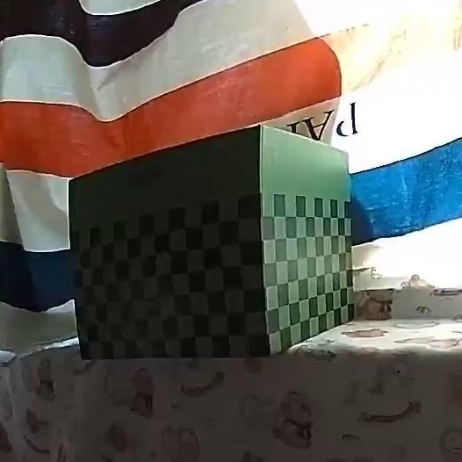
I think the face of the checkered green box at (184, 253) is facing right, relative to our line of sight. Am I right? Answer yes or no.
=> No.
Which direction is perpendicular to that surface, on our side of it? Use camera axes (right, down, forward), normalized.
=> (-0.57, 0.02, -0.82)
